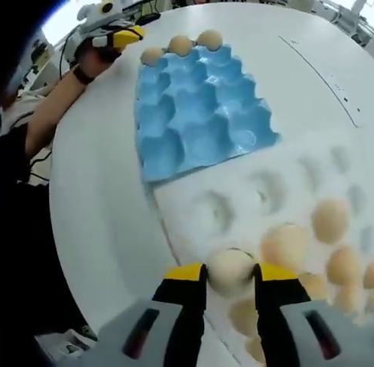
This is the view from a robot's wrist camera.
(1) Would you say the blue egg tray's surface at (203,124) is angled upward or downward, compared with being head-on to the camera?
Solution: Up.
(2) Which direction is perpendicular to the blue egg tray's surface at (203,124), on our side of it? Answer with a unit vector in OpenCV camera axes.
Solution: (-0.20, -0.22, -0.95)
